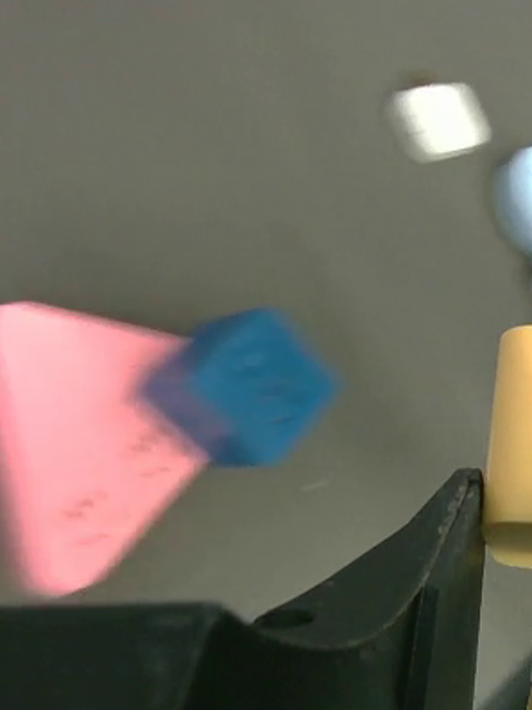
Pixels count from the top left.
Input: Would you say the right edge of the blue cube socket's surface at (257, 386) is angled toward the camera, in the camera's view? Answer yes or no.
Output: No
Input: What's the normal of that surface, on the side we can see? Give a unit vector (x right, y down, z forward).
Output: (0.49, -0.12, -0.86)
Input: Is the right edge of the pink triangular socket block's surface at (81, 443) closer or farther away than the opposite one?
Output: Farther away
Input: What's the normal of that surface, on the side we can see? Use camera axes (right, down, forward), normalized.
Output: (0.52, -0.11, -0.85)
